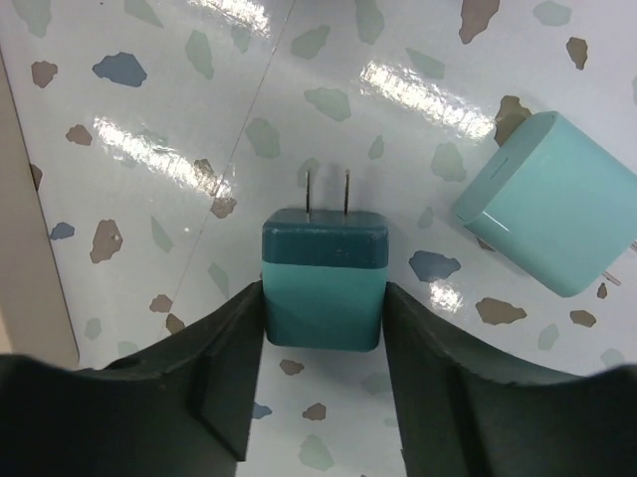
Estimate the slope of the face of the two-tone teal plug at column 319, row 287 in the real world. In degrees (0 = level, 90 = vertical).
4 deg.
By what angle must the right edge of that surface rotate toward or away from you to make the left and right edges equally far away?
Turn it away from me by 7 deg.
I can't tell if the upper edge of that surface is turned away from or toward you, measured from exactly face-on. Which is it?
Toward.
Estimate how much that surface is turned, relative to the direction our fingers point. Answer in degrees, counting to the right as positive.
-6
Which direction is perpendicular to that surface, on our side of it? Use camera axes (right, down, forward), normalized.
(-0.11, 0.32, -0.94)
